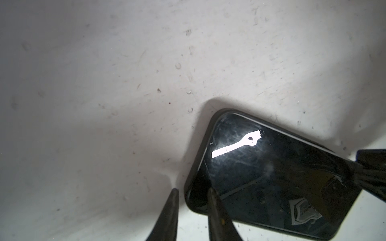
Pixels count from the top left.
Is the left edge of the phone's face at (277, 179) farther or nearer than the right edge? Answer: Nearer.
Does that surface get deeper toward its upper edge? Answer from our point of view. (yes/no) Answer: No.
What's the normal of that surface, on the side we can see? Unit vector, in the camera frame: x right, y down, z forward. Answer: [0.17, 0.18, -0.97]
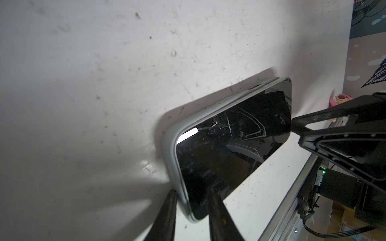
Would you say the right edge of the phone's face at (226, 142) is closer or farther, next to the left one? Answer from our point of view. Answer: Farther.
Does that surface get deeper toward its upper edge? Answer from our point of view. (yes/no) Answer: No.
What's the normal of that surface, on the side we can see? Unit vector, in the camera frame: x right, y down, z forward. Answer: [0.53, 0.18, -0.83]
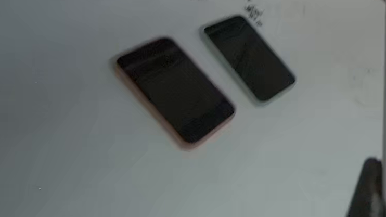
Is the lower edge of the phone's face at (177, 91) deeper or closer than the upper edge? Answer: Closer.
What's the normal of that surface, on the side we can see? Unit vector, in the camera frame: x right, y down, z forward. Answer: [0.12, -0.52, -0.85]
